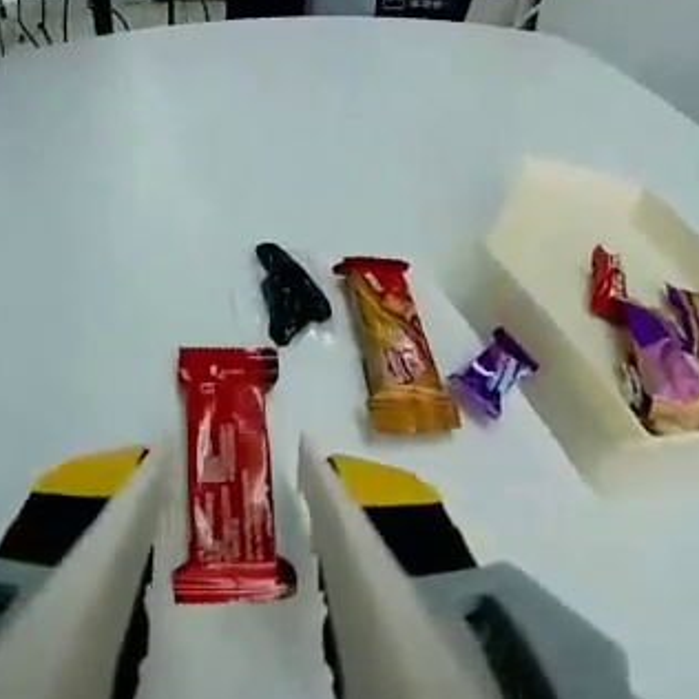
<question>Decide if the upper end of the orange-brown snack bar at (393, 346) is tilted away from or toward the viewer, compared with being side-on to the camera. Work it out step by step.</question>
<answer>Ends: upper (367, 251); lower (415, 442)
Axis, lower to upper (right, down, forward): (-0.16, -0.82, 0.55)
Result: away from the viewer</answer>
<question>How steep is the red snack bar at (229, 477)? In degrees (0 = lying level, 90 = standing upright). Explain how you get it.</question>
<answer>Ends: upper (220, 347); lower (237, 604)
Axis, lower to upper (right, down, forward): (-0.22, -0.83, 0.52)
Up: (0.20, -0.58, -0.79)
Result: 2 degrees</answer>
